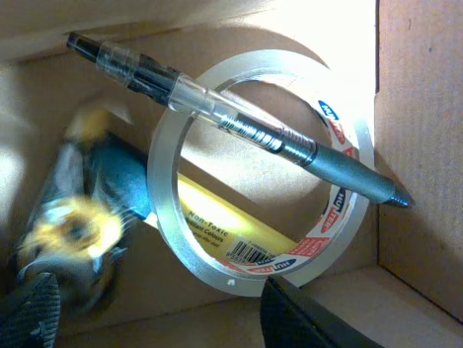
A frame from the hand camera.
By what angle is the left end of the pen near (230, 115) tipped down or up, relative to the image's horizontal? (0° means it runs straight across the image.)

Up by 25 degrees.

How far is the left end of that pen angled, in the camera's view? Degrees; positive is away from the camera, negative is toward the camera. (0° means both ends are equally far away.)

-33

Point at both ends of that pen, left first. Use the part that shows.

(68, 39) and (413, 203)

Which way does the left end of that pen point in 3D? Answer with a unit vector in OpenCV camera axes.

[-0.81, -0.34, -0.48]

